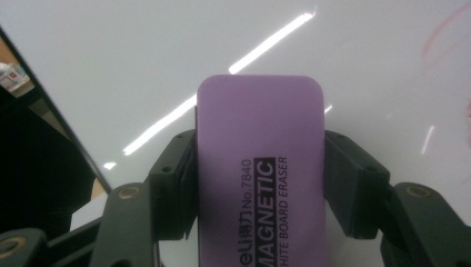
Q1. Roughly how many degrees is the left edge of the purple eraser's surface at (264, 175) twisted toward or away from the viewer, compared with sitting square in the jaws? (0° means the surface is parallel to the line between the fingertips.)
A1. toward by 3°

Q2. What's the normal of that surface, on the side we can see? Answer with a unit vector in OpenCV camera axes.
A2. [0.04, -0.09, -1.00]

